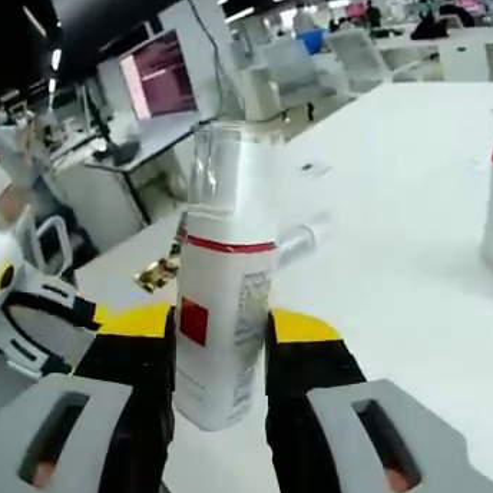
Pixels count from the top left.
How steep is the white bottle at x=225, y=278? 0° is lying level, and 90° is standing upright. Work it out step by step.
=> Ends: lower x=208, y=429; upper x=239, y=124
Axis, upper to lower (right, down, forward): [-0.10, 0.95, 0.30]
Up: [-0.29, -0.77, -0.58]
Result: 61°.
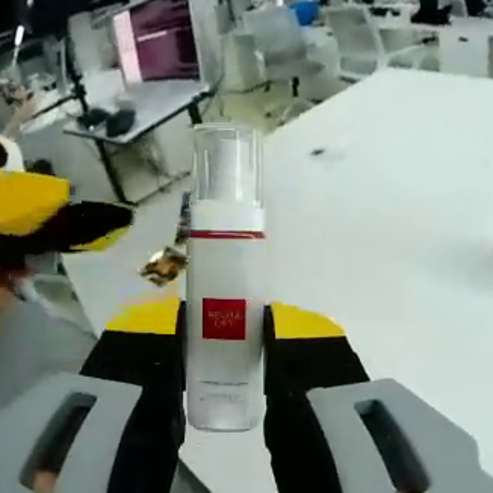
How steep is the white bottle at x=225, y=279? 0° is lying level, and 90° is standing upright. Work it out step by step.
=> Ends: lower x=221, y=430; upper x=229, y=124
Axis, upper to lower (right, down, forward): [-0.01, 1.00, 0.01]
Up: [-0.19, -0.72, -0.66]
Result: 47°.
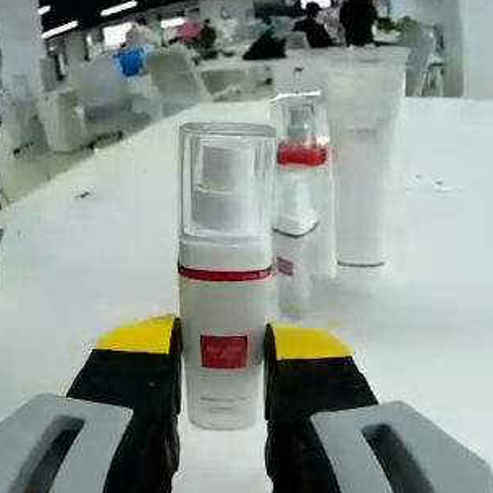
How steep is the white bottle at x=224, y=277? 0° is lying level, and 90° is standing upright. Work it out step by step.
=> Ends: upper x=227, y=123; lower x=221, y=428
Axis, lower to upper (right, down, forward): [0.03, -0.93, -0.38]
Up: [-0.11, -0.81, -0.58]
Result: 75°.
